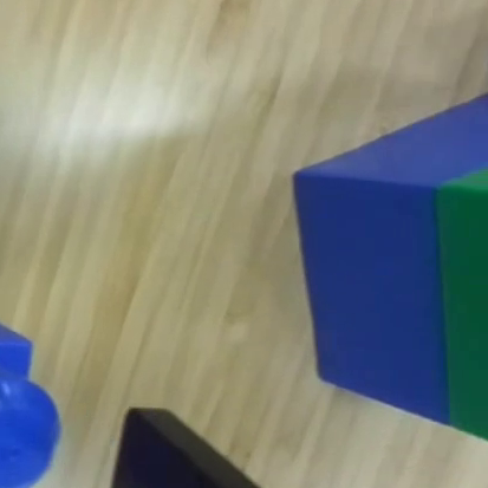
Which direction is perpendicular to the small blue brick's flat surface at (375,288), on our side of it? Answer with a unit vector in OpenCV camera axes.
x=-0.68, y=0.37, z=-0.64
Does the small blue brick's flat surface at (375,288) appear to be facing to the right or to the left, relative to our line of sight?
left
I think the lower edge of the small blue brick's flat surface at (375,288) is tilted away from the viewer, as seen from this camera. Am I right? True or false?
true
